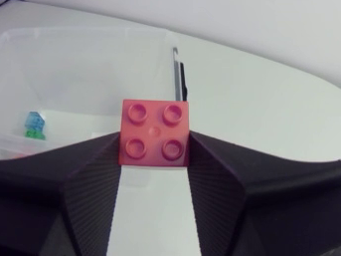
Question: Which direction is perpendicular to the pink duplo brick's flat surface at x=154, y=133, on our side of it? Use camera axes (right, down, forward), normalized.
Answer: (0.07, -0.14, -0.99)

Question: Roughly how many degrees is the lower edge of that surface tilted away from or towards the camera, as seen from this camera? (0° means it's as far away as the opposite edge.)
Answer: 6° towards

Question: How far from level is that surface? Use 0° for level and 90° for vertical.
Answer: 23°

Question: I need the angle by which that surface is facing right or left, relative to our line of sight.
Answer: 0°

